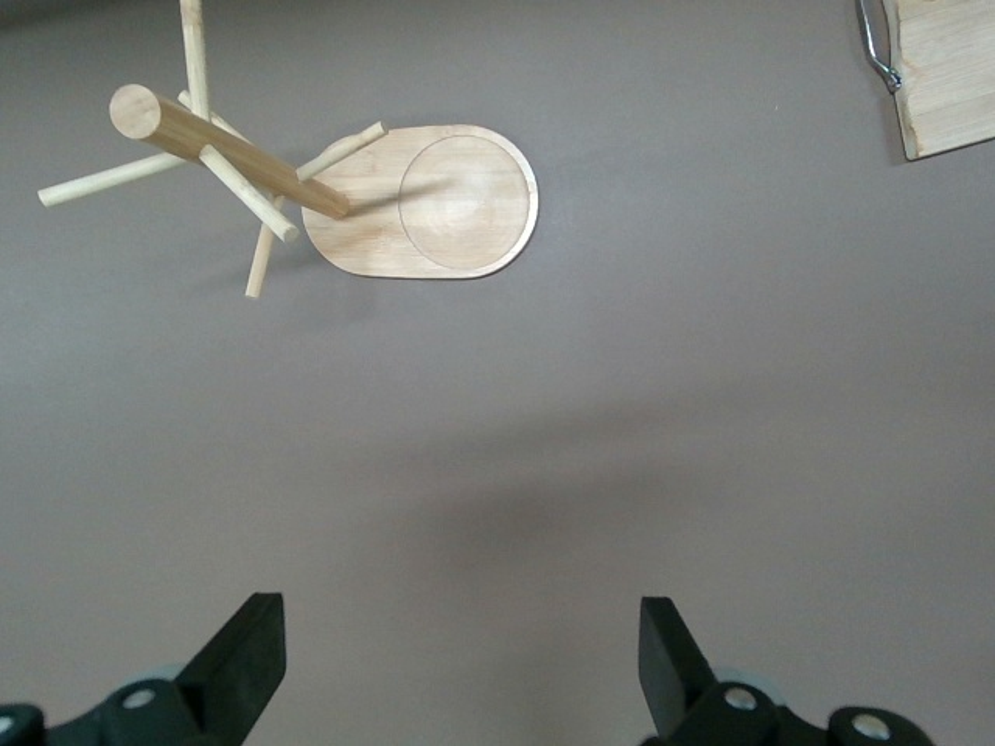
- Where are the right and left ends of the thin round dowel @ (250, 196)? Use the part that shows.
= (293, 239) and (202, 150)
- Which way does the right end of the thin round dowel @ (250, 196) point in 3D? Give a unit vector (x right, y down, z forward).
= (0.70, 0.65, -0.28)
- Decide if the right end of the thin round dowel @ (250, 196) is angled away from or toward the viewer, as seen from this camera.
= toward
